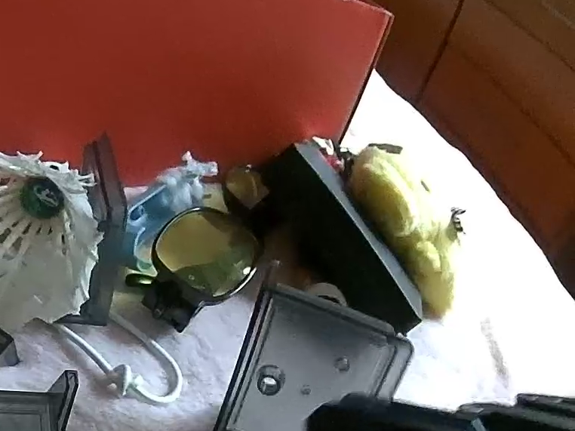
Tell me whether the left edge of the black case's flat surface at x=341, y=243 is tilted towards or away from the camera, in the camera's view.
Away
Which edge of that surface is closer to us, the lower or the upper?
Upper
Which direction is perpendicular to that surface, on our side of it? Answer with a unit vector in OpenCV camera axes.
[-0.32, 0.18, -0.93]
